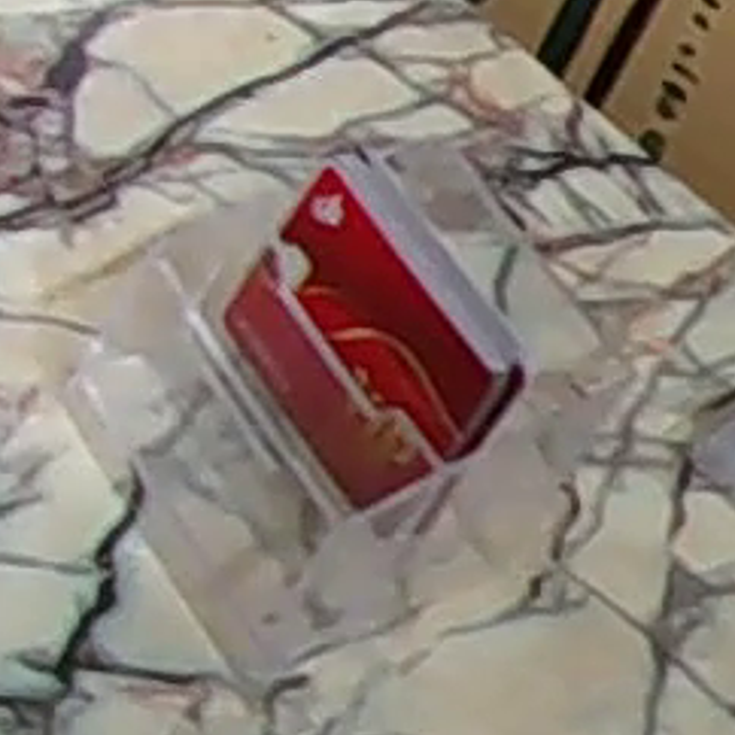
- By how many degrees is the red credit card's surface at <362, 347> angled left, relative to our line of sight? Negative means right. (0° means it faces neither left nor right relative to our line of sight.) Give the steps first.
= Normal (right, down, forward): [-0.55, -0.13, -0.82]
Result: 34
